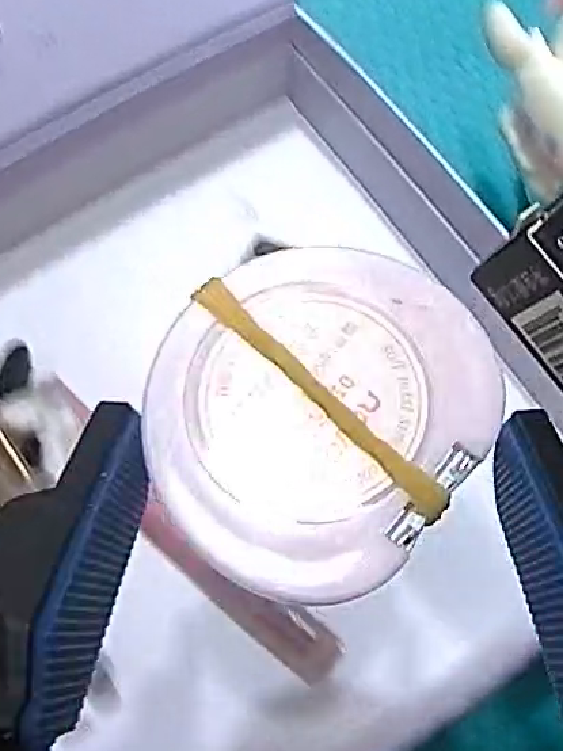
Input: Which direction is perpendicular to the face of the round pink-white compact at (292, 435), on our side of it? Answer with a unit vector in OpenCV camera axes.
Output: [0.04, -0.25, -0.97]
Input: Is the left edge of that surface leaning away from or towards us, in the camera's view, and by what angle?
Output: towards by 3°
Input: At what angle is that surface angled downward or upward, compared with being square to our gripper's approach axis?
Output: up by 41°
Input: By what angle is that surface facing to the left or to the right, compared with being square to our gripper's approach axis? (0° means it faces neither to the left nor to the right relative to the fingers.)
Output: right by 4°
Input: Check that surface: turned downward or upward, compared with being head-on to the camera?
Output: up
